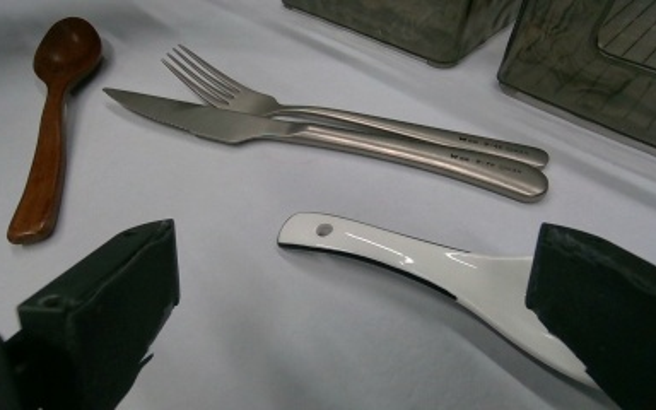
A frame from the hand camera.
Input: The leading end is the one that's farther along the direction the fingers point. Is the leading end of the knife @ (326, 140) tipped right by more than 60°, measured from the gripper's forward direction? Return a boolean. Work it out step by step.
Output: Ends: left (103, 103); right (550, 178)
Axis, right to left (right, down, forward): (-0.96, -0.20, 0.21)
Fingers: (-0.04, -0.31, 0.95)
Result: false
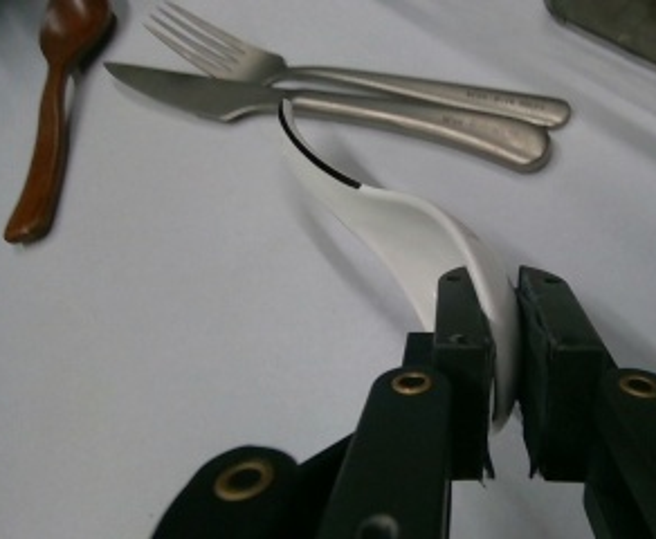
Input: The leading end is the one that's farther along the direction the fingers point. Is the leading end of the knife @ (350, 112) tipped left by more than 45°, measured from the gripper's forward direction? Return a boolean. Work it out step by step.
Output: Ends: left (107, 80); right (552, 139)
Axis, right to left (right, down, forward): (-0.80, -0.23, 0.56)
Fingers: (0.22, -0.31, 0.92)
Result: true
